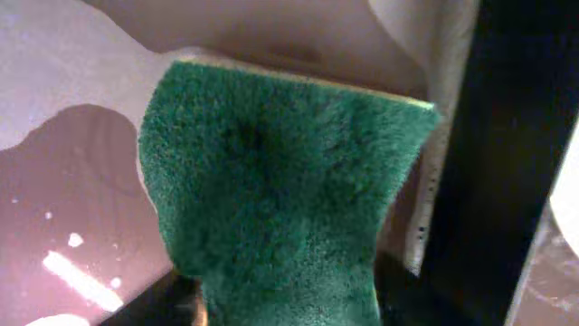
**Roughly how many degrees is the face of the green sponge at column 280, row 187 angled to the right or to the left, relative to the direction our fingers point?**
Right by 1°

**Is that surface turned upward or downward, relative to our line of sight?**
Down

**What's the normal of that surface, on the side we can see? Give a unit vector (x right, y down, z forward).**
(0.02, 0.22, -0.97)

